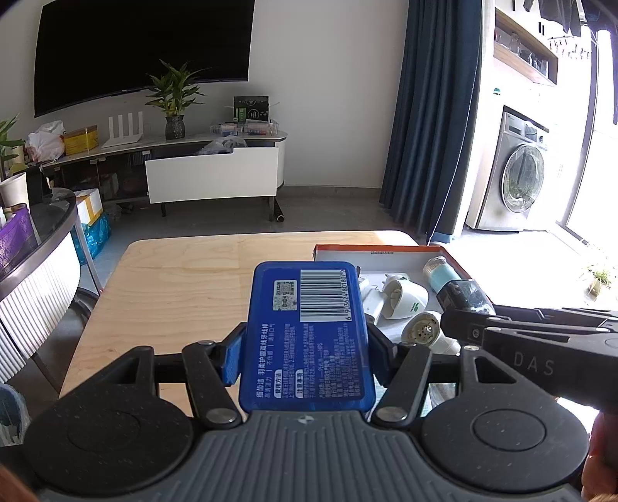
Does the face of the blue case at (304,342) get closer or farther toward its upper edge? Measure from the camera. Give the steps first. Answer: Normal (right, down, forward): x=0.02, y=-0.72, z=-0.69
Result: Farther.
